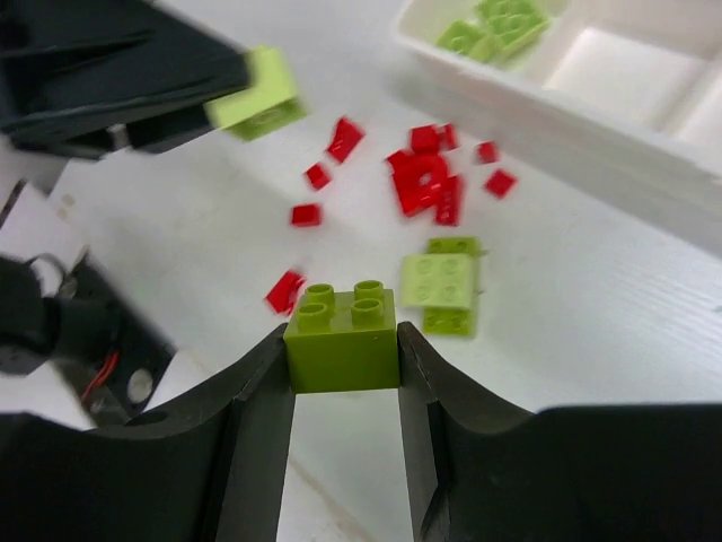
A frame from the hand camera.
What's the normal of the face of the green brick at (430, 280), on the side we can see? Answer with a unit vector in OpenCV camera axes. [-0.48, -0.21, -0.85]
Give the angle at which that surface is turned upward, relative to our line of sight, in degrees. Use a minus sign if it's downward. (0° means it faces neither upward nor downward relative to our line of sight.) 12
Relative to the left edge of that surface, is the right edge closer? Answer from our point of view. yes
